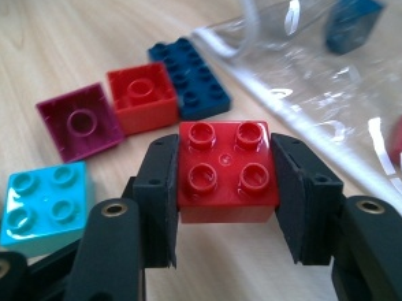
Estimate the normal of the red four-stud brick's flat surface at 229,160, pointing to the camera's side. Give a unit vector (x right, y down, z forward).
x=0.01, y=-0.53, z=-0.85
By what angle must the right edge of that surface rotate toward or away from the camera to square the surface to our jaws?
0 degrees
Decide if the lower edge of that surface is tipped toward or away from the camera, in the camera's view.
toward
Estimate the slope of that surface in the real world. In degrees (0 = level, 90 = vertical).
3 degrees
